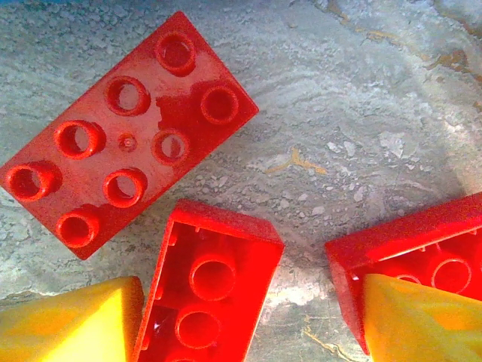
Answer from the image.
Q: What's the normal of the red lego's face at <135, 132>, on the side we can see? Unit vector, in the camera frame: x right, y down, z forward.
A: [0.10, 0.19, -0.98]
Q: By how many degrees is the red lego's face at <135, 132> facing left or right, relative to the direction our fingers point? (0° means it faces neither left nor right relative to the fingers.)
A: Right by 7°
